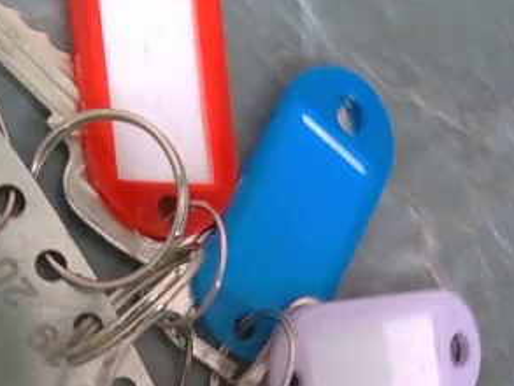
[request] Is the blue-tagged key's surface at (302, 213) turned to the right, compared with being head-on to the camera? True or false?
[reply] true
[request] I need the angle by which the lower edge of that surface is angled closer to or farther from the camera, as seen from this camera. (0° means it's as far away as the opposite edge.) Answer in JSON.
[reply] {"direction": "closer", "degrees": 11}
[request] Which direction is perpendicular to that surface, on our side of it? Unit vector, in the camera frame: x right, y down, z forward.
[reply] x=0.43, y=-0.20, z=-0.88
